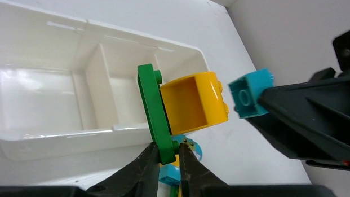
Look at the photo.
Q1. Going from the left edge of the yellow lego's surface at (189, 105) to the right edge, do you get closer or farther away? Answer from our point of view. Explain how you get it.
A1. Normal (right, down, forward): x=-0.22, y=-0.09, z=-0.97
Result: Closer.

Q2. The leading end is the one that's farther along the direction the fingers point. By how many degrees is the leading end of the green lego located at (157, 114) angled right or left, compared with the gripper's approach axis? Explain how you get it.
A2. Ends: upper (143, 64); lower (170, 163)
Axis, lower to upper (right, down, forward): x=-0.26, y=-0.96, z=0.14
Fingers: x=0.02, y=-0.70, z=0.71
Result: Left by 18 degrees.

